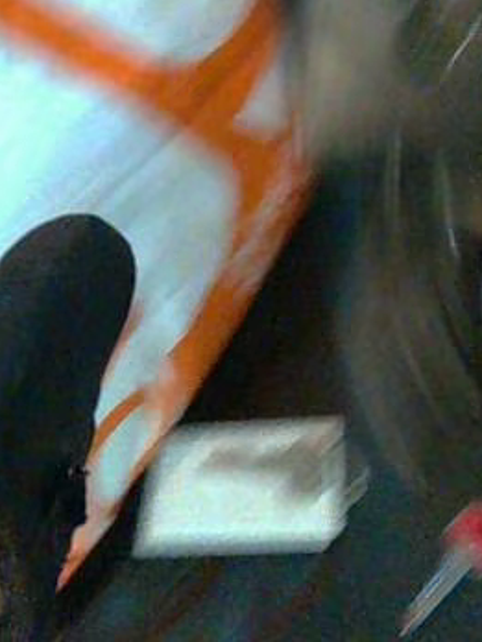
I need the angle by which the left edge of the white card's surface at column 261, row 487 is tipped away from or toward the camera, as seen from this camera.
away by 11°
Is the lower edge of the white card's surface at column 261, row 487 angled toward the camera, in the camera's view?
yes
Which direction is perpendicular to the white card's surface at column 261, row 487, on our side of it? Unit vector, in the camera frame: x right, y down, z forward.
(-0.19, -0.61, -0.77)
